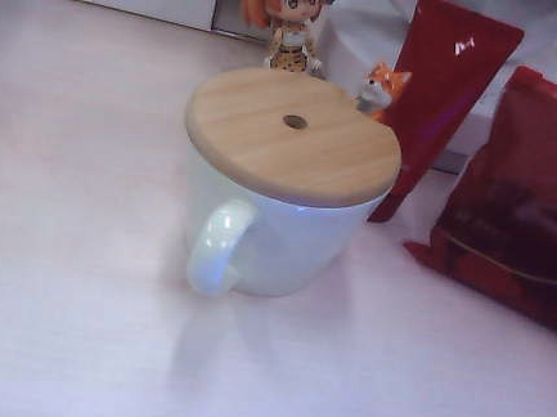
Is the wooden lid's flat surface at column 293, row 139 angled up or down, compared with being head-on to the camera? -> Up
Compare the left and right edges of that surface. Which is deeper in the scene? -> The right edge
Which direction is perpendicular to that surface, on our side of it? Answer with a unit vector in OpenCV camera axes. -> (0.28, -0.74, -0.61)
